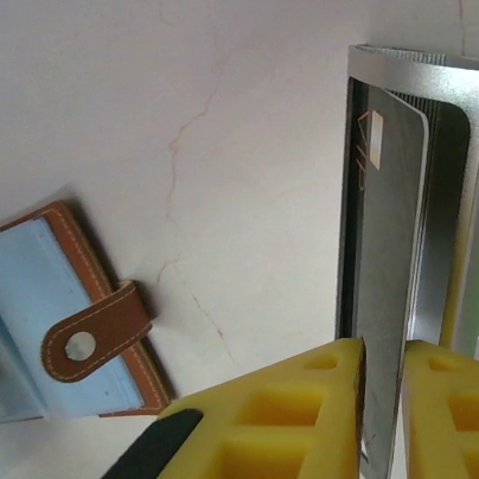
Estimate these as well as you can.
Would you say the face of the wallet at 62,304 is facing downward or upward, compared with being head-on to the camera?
downward
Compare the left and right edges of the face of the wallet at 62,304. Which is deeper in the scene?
the left edge
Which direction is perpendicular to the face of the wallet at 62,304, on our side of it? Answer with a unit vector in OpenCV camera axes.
(-0.58, 0.35, -0.74)
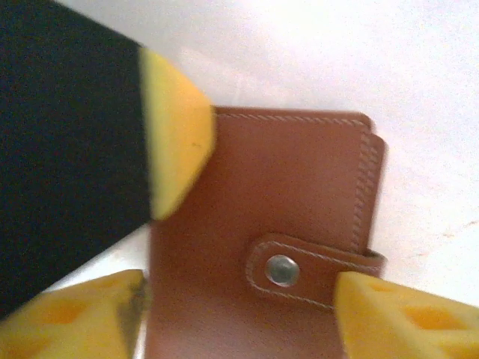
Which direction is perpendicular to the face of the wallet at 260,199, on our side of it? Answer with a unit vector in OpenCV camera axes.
(-0.11, 0.07, -0.99)
